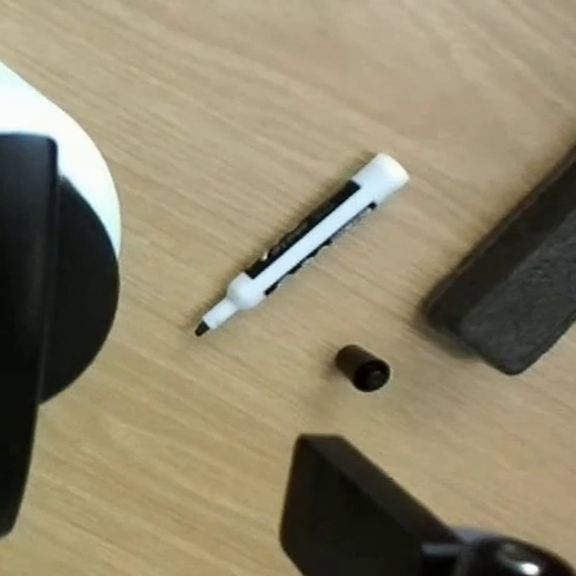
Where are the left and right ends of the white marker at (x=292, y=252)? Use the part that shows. (x=196, y=333) and (x=398, y=163)
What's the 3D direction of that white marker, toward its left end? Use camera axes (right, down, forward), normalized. x=-0.74, y=0.67, z=-0.02
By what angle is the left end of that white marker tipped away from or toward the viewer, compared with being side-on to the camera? 2 deg toward the viewer
